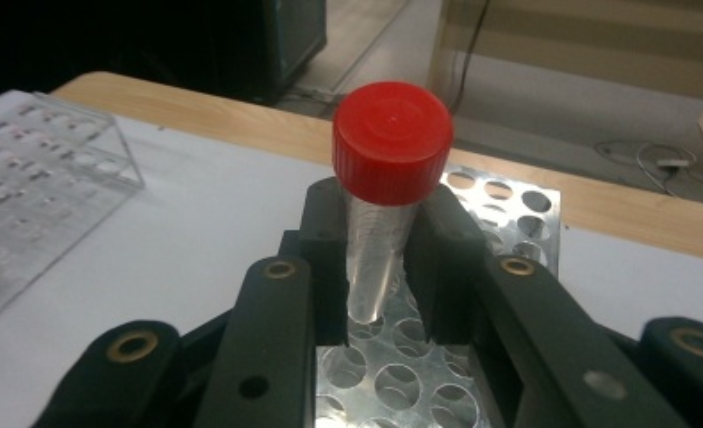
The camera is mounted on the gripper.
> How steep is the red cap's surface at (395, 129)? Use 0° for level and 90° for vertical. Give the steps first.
Normal (right, down, forward): x=0.03, y=-0.47, z=-0.88
Up: x=0.04, y=-0.68, z=-0.73
Result: 15 degrees
